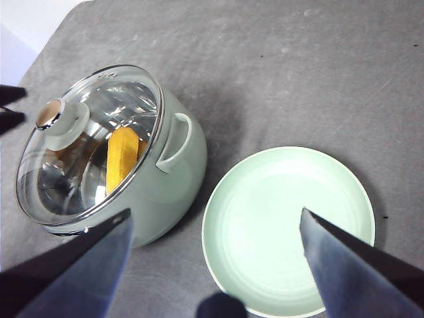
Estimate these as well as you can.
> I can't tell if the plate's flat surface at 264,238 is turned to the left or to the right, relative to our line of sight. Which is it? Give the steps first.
Normal (right, down, forward): (-0.44, -0.44, -0.78)
Result: To the left
